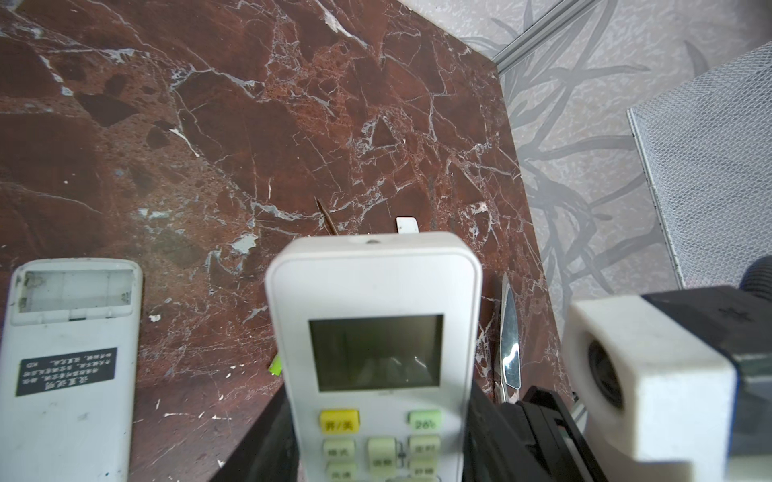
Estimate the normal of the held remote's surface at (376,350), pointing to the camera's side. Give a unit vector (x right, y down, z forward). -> x=0.03, y=0.33, z=-0.94
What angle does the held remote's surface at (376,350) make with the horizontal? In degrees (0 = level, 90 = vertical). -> 47°
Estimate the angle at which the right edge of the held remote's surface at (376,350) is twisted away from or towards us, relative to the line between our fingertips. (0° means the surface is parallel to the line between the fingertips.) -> Away by 1°
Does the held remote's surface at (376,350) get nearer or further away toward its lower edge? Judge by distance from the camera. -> Further away
